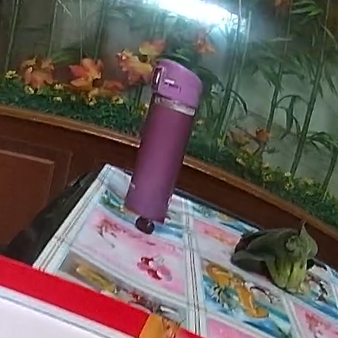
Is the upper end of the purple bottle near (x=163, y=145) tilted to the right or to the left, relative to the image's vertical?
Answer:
Right.
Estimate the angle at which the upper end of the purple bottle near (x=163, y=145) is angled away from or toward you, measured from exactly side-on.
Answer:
8 deg toward.
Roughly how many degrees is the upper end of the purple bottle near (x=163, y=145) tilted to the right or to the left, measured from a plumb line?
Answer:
5 deg left.
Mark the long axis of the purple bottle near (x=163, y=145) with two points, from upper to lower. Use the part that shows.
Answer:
(x=181, y=62) and (x=140, y=229)
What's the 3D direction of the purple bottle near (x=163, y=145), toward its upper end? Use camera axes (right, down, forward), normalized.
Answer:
(0.30, -0.94, -0.18)
